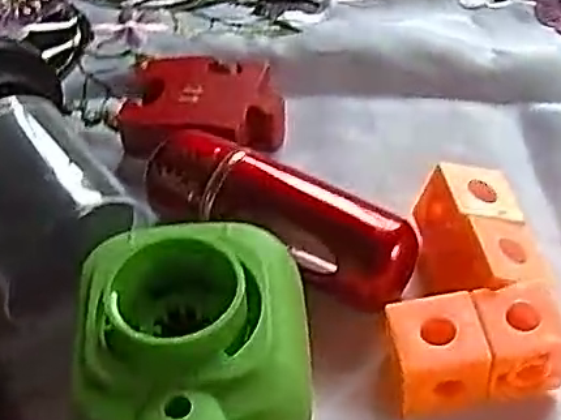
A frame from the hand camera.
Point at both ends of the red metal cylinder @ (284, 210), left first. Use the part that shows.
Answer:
(156, 146) and (410, 278)
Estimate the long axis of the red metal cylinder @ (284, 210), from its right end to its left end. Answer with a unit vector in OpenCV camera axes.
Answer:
x=-0.83, y=-0.44, z=0.36
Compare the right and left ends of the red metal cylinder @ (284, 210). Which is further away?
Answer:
Left
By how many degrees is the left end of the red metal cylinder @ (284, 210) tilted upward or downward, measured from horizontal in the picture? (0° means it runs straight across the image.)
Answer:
27° up
